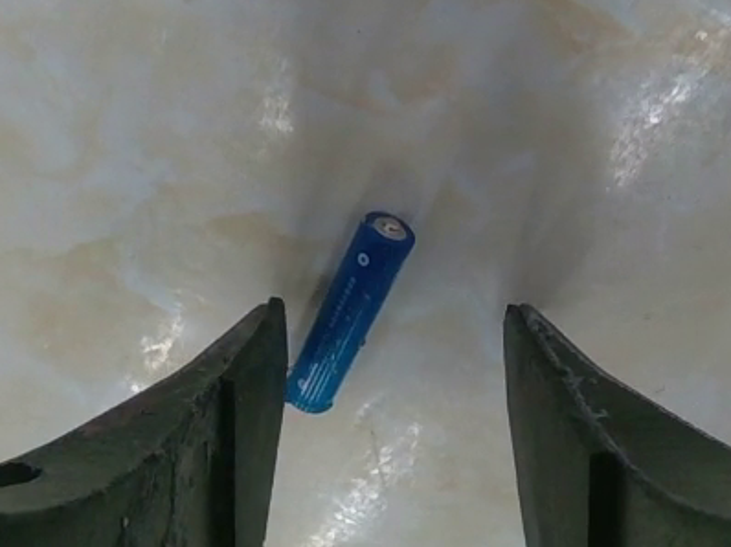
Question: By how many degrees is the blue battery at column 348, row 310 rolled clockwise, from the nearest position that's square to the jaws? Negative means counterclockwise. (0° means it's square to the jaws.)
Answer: 26

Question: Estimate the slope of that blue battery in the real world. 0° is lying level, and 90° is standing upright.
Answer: 4°

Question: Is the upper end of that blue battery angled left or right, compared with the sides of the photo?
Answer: right

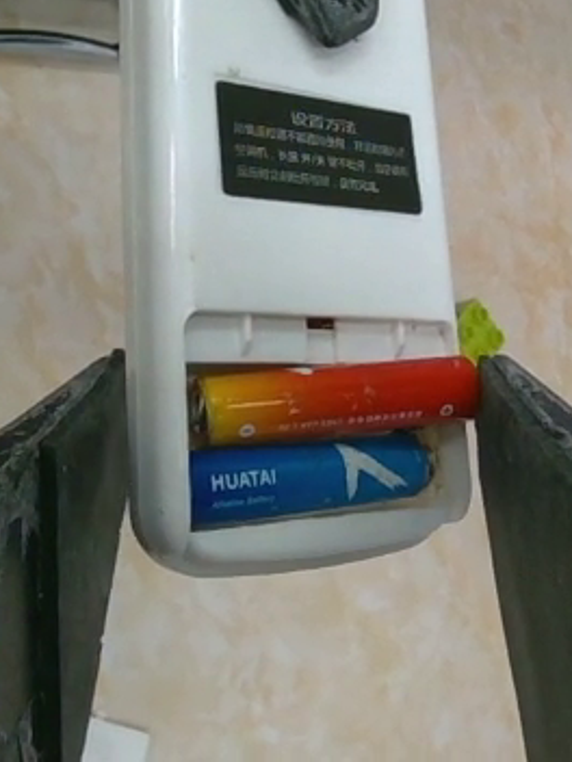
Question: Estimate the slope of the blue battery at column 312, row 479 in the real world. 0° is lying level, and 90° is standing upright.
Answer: 7°

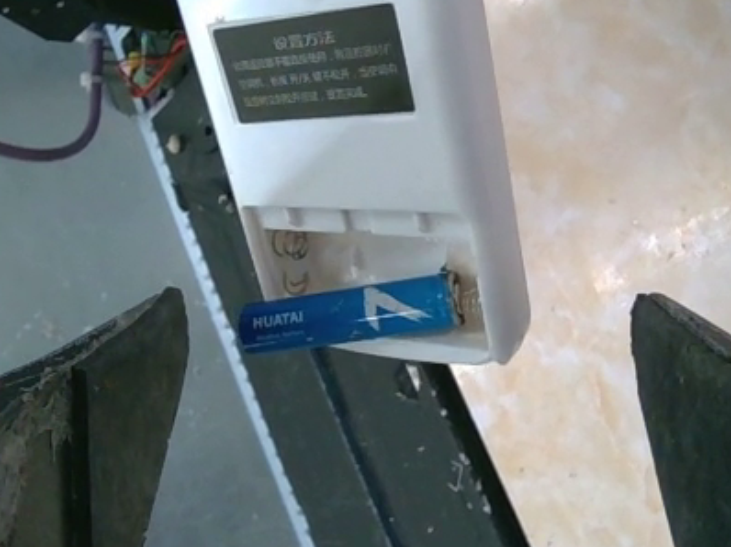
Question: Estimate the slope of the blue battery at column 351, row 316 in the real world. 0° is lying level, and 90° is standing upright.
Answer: 19°

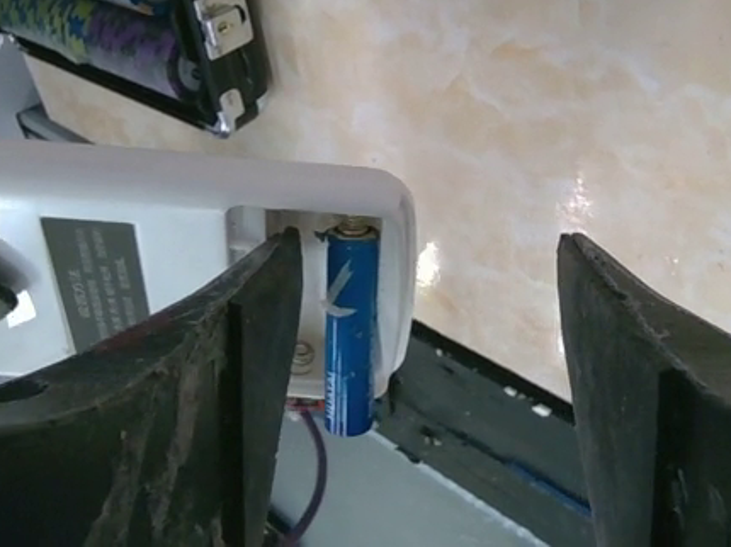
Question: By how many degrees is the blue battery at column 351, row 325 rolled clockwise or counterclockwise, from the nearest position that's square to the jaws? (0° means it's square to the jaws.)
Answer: clockwise by 4°

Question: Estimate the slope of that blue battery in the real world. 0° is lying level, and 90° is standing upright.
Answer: 22°

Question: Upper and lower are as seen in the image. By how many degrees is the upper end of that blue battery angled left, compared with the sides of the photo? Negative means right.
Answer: -2

